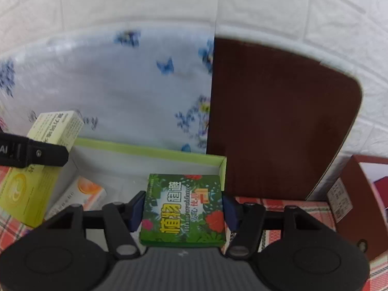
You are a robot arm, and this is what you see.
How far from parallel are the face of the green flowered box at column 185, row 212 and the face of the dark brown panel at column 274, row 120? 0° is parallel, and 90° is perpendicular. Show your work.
Normal (right, down, forward): (0.05, -0.68, -0.73)
Other normal: (-0.10, 0.61, -0.79)
Result: 81 degrees.
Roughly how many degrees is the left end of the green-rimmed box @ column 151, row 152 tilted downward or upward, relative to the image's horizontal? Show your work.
Ends: left column 74, row 141; right column 227, row 162
Result: Up by 8 degrees.
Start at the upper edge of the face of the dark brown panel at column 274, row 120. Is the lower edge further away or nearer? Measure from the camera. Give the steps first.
Normal (right, down, forward): (-0.10, 0.61, -0.79)
Result: Further away.
